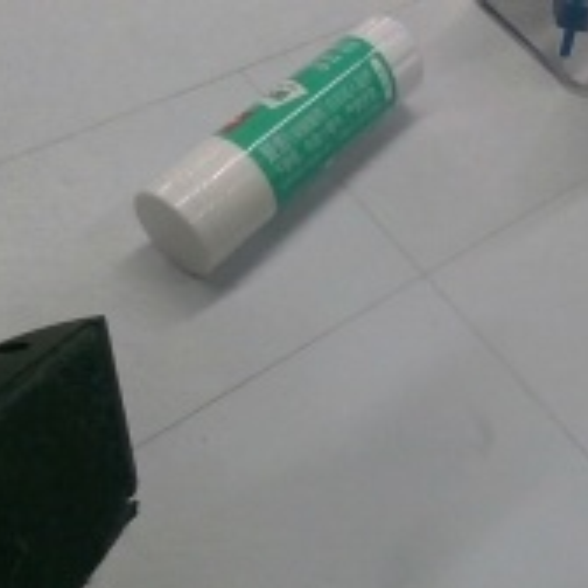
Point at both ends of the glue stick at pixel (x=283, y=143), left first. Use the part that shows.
(x=158, y=247) and (x=410, y=37)
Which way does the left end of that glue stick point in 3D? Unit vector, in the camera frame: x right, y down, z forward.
x=-0.64, y=0.63, z=-0.44
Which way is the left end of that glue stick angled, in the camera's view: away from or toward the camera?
toward the camera
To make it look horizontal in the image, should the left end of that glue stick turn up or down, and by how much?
turn it 40° up
